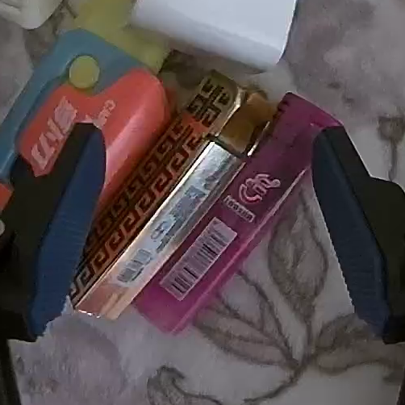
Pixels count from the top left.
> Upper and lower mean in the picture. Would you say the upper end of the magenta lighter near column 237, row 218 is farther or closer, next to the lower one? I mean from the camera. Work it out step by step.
Ends: upper column 314, row 105; lower column 154, row 325
Axis, lower to upper (right, down, forward): (0.57, -0.81, -0.15)
Result: Closer
